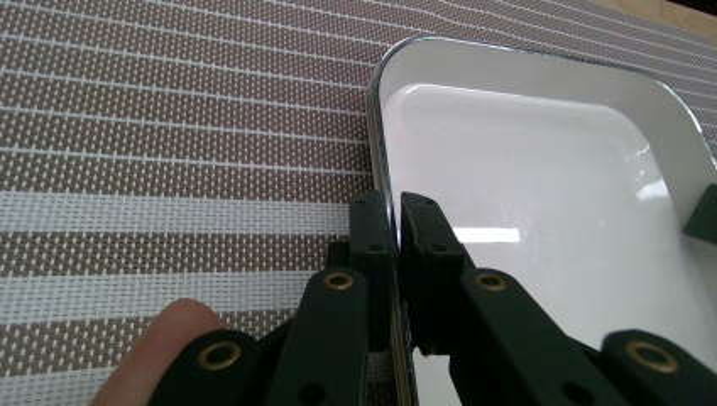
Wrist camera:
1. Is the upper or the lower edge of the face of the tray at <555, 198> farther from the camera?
The upper edge
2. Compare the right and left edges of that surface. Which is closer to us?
The left edge
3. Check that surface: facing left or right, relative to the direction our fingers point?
Right
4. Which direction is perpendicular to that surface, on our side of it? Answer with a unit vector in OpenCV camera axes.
(0.25, -0.33, -0.91)
